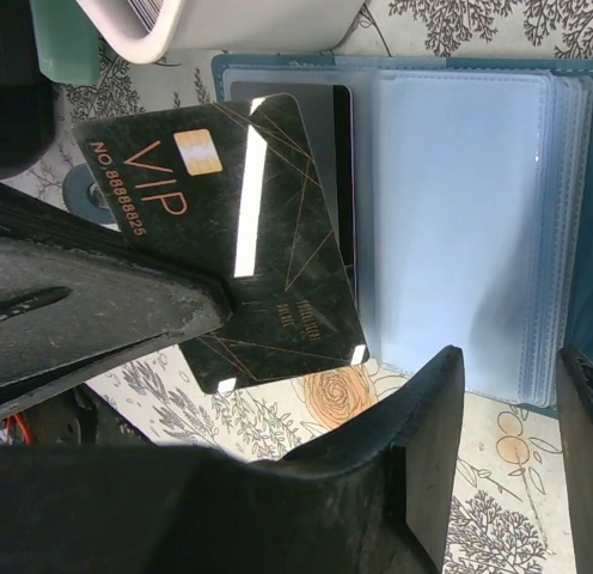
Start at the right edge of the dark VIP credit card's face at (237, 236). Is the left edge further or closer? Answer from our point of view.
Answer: Further
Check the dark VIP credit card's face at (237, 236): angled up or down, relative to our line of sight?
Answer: Down
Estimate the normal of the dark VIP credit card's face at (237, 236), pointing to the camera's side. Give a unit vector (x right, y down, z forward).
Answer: [-0.14, 0.44, -0.89]
